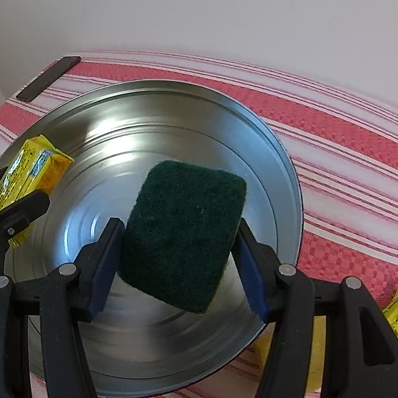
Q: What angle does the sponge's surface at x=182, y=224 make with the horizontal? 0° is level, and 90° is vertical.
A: 13°
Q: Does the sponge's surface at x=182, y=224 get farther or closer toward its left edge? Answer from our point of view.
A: farther
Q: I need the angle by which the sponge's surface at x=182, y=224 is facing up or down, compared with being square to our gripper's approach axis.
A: 43° up
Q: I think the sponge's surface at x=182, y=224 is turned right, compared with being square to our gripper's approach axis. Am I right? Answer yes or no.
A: no
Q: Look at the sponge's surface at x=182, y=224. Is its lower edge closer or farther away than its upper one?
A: closer
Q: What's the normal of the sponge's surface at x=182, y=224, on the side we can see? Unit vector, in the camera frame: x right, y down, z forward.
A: x=-0.14, y=-0.30, z=-0.94
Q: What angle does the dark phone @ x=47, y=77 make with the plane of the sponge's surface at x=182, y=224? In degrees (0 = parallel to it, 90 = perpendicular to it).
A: 12°
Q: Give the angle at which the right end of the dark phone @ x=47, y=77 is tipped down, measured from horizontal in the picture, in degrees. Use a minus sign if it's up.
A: -39
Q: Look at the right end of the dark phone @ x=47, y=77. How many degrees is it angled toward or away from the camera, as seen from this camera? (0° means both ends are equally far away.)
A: 22° away from the camera
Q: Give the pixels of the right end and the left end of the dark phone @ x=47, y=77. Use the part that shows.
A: x=78, y=54 and x=18, y=102
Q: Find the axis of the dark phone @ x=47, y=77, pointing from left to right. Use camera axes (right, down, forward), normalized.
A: x=0.46, y=-0.79, z=0.41
